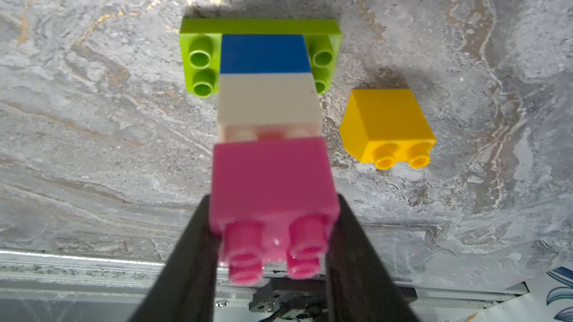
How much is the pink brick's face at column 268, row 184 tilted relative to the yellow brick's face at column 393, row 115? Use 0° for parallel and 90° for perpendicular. 5 degrees
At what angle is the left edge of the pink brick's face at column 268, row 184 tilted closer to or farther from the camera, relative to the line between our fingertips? closer by 4 degrees
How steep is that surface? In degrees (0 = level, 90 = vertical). 86 degrees
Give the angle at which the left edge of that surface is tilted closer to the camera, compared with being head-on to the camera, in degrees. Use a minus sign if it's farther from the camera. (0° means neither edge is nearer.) 3
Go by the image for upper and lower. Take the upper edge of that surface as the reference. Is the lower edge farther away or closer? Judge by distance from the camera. closer
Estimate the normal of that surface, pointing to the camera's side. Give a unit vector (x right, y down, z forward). (0.10, -0.44, -0.89)
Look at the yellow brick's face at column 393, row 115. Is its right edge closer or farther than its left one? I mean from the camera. farther
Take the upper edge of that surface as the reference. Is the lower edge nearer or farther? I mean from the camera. nearer
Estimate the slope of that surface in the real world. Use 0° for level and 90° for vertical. 90 degrees
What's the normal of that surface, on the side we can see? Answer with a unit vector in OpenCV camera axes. (0.11, -0.51, -0.85)
